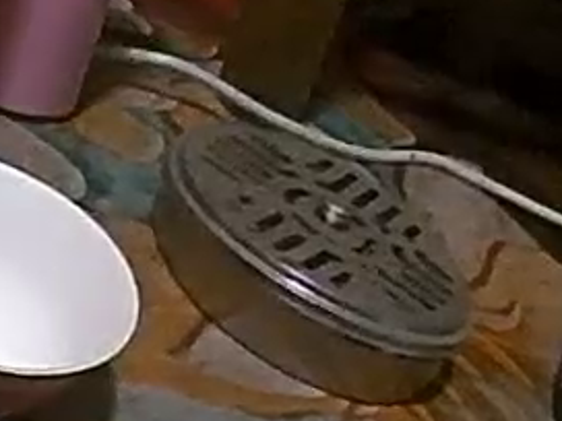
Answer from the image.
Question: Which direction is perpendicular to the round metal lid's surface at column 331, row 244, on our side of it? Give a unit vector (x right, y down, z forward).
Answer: (0.41, -0.82, -0.41)

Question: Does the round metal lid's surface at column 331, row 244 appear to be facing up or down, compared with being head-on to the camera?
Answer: Up

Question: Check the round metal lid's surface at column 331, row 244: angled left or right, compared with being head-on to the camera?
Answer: Right

